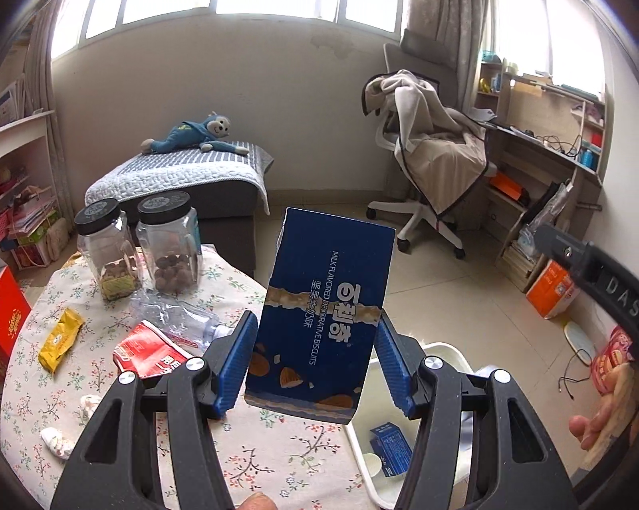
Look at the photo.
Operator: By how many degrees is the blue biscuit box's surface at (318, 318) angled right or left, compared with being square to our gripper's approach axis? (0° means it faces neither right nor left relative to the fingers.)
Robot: left by 3 degrees
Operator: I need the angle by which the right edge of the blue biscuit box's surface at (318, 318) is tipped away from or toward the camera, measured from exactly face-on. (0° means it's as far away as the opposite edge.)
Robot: toward by 1 degree
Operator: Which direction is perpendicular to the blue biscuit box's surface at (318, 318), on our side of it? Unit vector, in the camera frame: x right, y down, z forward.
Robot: (-0.02, -0.23, -0.97)
